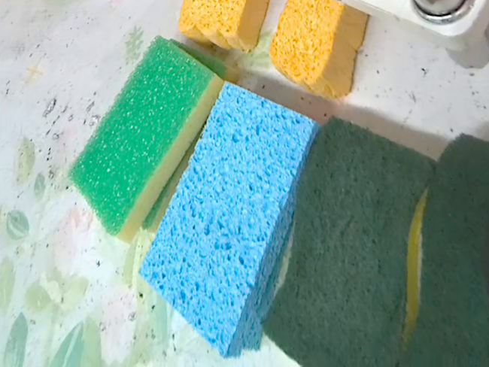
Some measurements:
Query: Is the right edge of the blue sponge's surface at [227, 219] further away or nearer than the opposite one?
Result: Nearer
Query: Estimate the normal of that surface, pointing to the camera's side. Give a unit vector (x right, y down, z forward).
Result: (-0.52, -0.21, -0.83)
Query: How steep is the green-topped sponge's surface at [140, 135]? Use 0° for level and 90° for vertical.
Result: 1°
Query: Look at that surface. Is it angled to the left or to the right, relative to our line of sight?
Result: Left
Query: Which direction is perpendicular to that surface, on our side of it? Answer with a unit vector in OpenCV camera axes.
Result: (-0.51, -0.22, -0.83)
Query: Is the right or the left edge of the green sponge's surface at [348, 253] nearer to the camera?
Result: Right
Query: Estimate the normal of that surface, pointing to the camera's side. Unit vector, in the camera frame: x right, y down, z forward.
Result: (-0.50, -0.20, -0.84)
